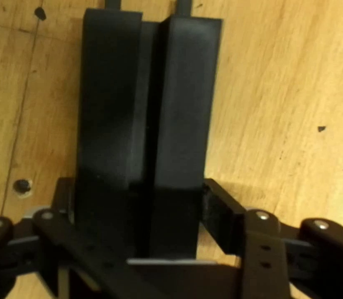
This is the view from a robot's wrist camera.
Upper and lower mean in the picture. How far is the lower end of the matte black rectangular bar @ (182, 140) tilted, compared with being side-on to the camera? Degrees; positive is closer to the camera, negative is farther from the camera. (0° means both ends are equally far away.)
-9

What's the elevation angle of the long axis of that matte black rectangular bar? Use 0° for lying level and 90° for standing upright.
4°

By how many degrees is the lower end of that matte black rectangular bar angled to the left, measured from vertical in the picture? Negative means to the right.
5

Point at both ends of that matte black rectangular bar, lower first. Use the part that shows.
(172, 260) and (193, 14)

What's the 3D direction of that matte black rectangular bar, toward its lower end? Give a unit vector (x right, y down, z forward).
(-0.08, 0.98, 0.17)

